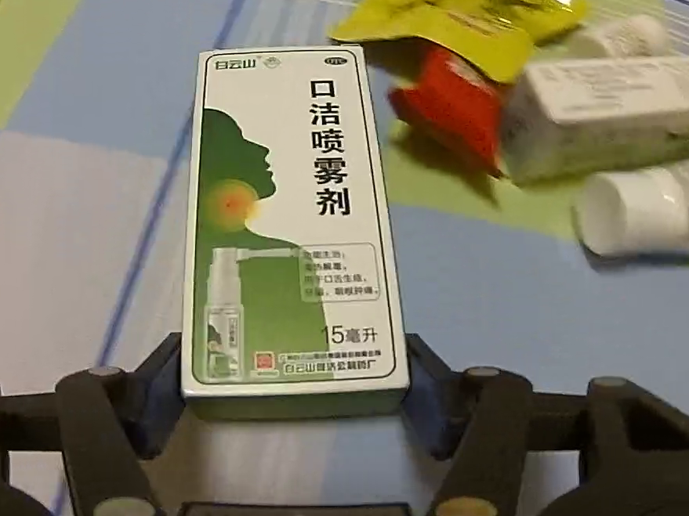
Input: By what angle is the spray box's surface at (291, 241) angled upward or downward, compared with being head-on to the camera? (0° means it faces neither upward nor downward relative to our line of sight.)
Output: 27° up
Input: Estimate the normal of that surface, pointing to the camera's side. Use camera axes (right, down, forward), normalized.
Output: x=0.04, y=-0.43, z=-0.90
